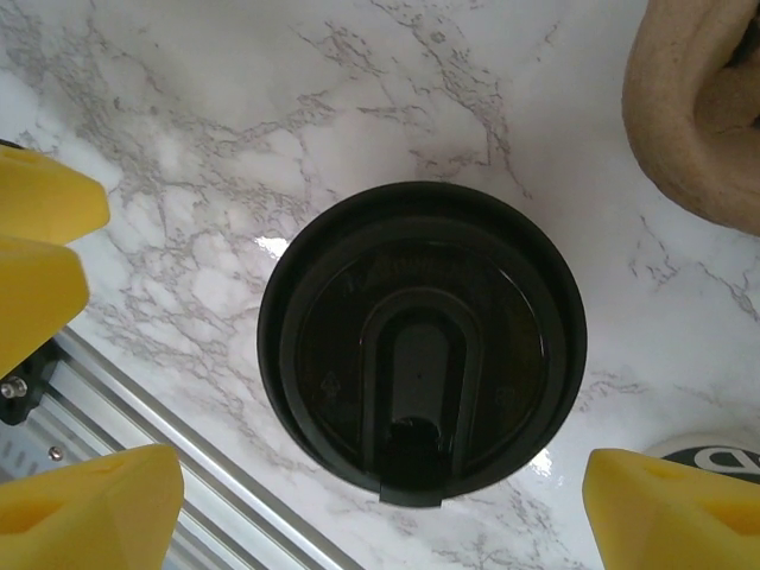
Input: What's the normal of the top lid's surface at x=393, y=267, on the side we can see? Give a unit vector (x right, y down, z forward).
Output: x=-0.14, y=0.12, z=-0.98
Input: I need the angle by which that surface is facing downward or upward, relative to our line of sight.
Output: 5 degrees downward
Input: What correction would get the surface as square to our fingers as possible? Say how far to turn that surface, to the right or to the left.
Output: turn it 8 degrees to the right
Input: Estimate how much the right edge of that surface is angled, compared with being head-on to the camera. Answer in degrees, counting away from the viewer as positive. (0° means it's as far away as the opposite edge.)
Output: -6
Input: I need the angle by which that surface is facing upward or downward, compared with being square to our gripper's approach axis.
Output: 17 degrees upward
